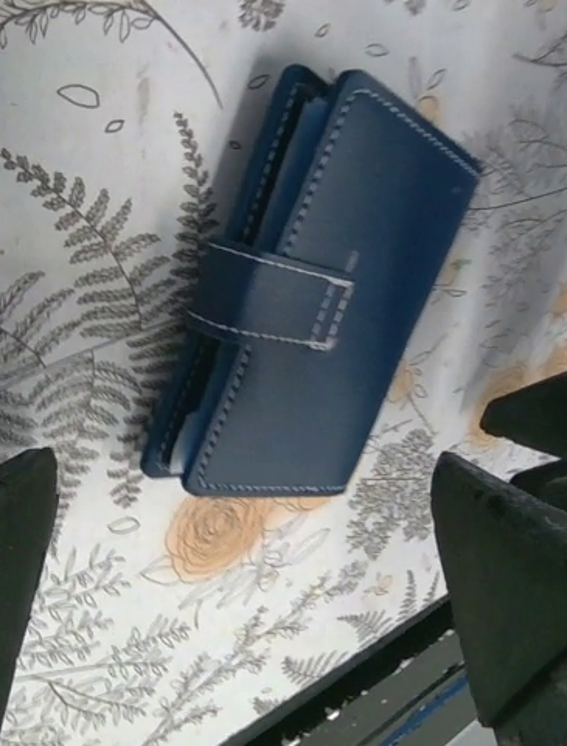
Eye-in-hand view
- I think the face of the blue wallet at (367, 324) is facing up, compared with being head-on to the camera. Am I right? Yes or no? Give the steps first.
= Normal (right, down, forward): (0.65, 0.38, -0.66)
Result: no
